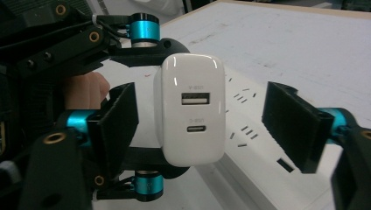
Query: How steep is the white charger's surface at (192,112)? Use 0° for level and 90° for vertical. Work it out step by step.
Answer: Normal (right, down, forward): [0.11, 0.07, -0.99]
Up: [-0.23, -0.73, -0.64]
Result: 56°
